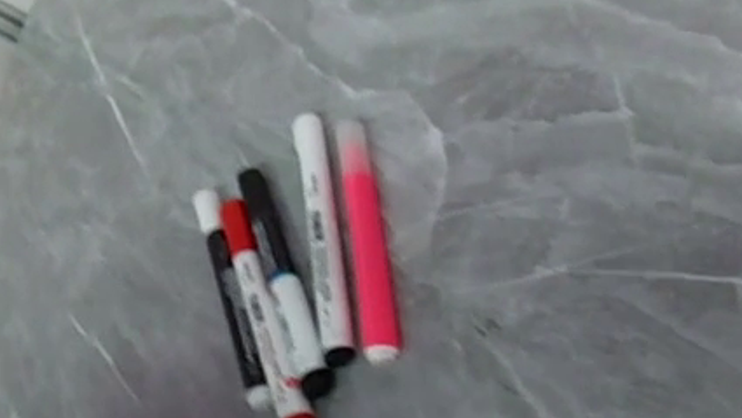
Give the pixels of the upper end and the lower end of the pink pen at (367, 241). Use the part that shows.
(350, 120) and (382, 363)
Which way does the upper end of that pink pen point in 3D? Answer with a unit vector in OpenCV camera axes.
(-0.11, -0.84, 0.54)
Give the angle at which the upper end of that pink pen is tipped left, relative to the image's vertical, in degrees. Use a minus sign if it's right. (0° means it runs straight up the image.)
8
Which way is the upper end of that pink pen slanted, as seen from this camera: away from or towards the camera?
away
